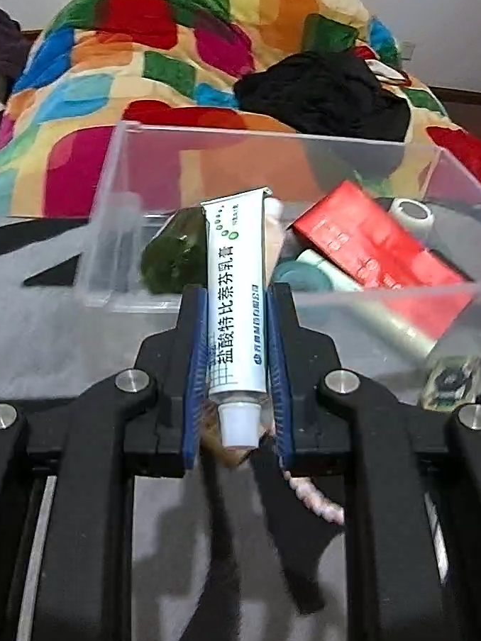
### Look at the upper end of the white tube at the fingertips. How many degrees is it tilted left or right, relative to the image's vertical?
Left by 1°

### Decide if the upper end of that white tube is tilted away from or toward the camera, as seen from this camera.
Away from the camera

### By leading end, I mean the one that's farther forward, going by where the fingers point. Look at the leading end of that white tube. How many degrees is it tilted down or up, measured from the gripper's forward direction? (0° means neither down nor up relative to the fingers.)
Up by 39°

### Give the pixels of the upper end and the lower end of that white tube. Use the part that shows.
234,188 and 239,447

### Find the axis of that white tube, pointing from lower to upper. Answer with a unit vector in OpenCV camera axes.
(-0.02, -0.95, 0.31)

